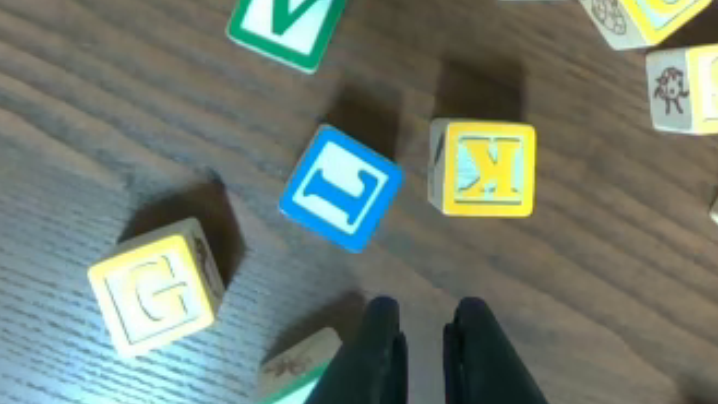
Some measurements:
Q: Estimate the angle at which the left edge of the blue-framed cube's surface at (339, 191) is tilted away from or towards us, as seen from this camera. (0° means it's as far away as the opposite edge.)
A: towards us by 3 degrees
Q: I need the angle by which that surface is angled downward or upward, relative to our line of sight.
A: downward by 8 degrees
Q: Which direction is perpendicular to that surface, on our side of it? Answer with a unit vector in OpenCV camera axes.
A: [0.08, 0.15, -0.99]
